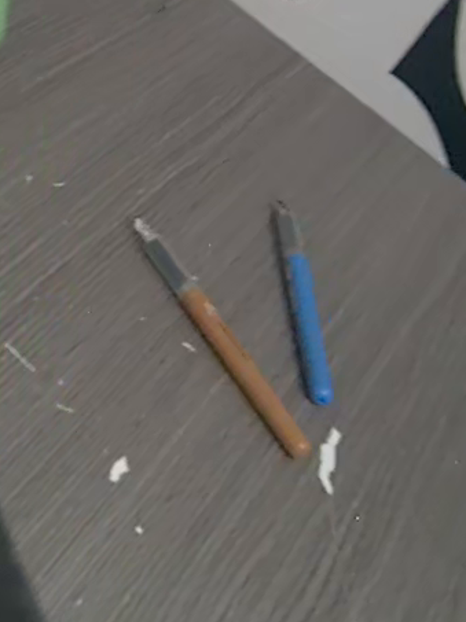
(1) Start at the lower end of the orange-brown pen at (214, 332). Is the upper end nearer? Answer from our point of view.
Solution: no
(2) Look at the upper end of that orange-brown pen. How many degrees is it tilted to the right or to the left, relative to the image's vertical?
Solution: to the left by 36 degrees
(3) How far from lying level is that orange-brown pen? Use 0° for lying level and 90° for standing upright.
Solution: 1 degree
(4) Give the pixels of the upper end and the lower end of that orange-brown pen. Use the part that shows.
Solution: (134, 220) and (306, 457)
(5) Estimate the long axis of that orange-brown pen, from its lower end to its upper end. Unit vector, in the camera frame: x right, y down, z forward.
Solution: [-0.59, -0.77, 0.25]
